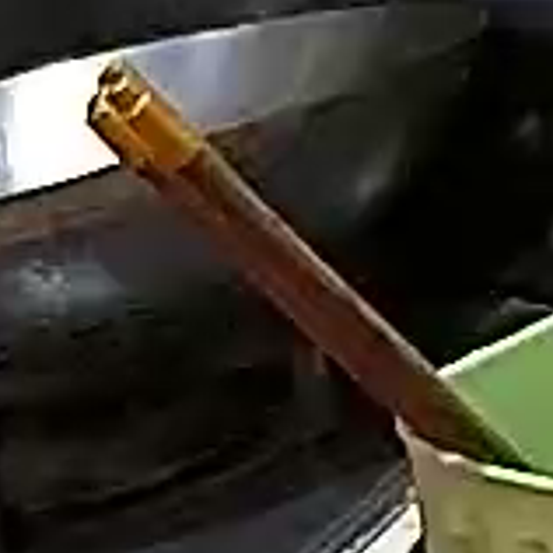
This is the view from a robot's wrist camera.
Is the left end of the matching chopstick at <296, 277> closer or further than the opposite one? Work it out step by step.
Ends: left <94, 80>; right <501, 475>
Axis, right to left (right, down, forward): x=-0.69, y=-0.65, z=-0.33
Result: closer

